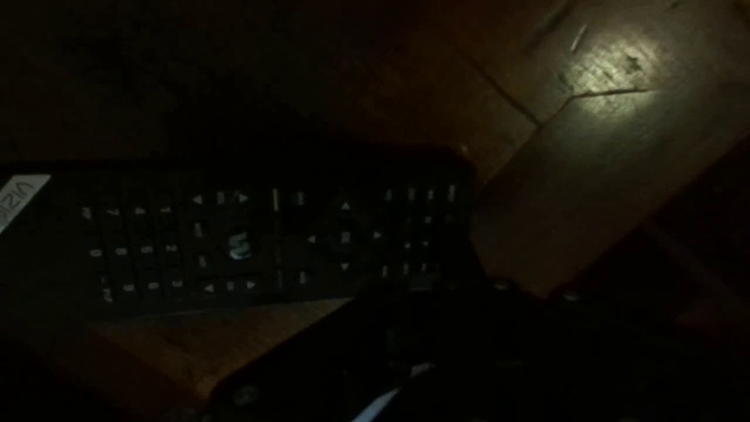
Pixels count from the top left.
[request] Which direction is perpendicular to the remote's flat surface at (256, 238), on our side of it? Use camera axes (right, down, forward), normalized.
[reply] (0.11, 0.36, -0.93)
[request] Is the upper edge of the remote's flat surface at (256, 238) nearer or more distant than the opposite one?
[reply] nearer
